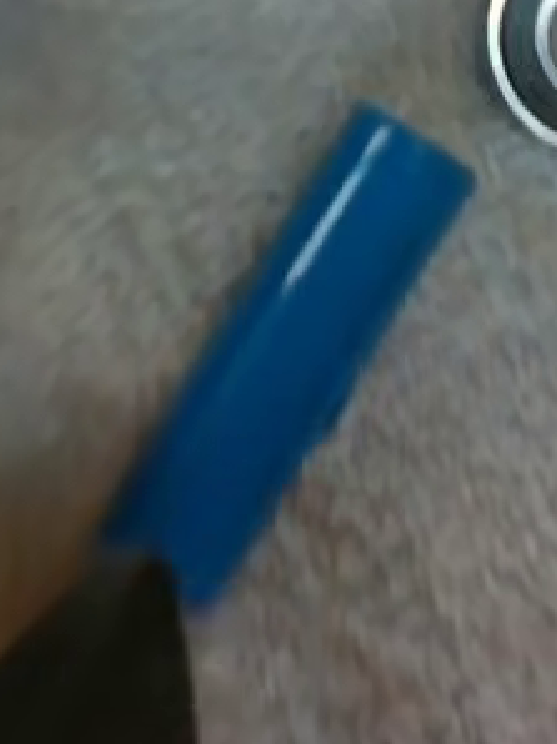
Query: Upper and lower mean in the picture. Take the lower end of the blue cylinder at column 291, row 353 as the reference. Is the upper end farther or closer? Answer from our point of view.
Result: Closer
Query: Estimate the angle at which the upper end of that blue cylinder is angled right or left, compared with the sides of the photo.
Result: Right by 32°
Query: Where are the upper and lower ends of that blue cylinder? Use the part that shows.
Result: column 424, row 136 and column 150, row 583
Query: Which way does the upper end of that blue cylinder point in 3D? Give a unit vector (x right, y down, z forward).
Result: [0.51, -0.84, -0.17]
